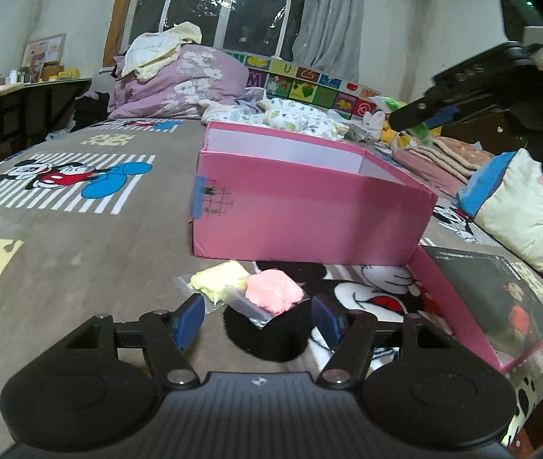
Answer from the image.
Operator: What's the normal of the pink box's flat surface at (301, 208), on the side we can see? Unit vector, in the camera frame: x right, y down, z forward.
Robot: [0.18, 0.51, -0.84]
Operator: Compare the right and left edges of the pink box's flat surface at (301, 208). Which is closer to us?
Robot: the left edge
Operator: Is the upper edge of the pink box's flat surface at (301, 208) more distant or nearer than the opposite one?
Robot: nearer
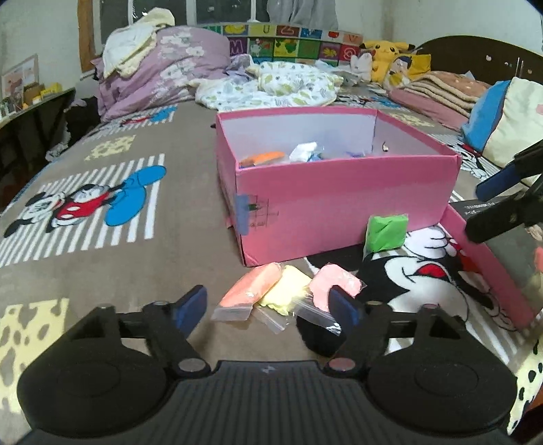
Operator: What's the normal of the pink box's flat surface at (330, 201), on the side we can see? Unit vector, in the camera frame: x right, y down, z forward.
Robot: [0.26, 0.59, -0.76]
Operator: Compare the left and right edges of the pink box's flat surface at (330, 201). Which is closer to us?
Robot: the left edge
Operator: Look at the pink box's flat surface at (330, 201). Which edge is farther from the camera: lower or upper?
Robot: the lower edge
